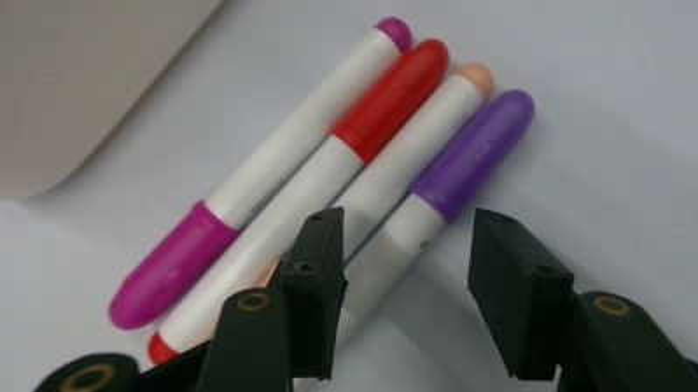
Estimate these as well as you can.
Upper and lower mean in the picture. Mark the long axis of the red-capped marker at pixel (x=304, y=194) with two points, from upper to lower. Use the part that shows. (x=441, y=42) and (x=154, y=361)
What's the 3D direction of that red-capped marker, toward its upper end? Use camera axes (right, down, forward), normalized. x=0.66, y=-0.75, z=0.06
